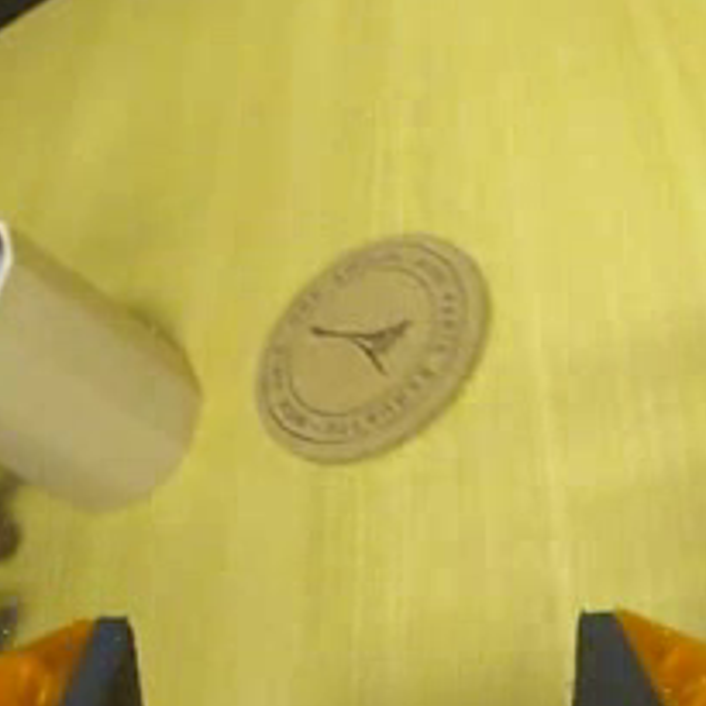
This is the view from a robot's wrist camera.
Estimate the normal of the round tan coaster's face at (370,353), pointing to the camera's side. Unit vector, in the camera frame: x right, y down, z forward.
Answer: x=-0.59, y=-0.47, z=-0.66
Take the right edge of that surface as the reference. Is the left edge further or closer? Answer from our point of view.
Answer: further
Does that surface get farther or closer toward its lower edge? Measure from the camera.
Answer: closer
